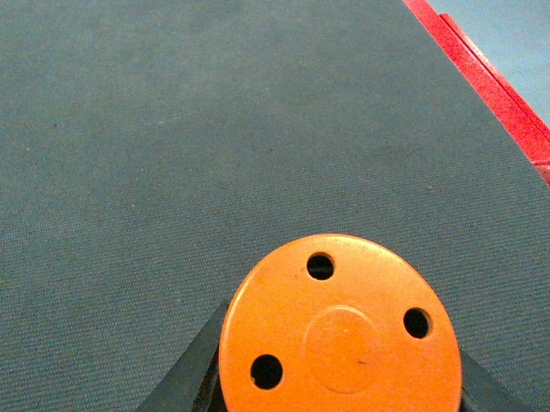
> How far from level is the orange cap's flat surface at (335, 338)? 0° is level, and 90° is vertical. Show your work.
Normal (right, down, forward): x=0.00, y=-0.39, z=-0.92
Up: x=-0.04, y=-0.59, z=-0.81
Result: 13°.
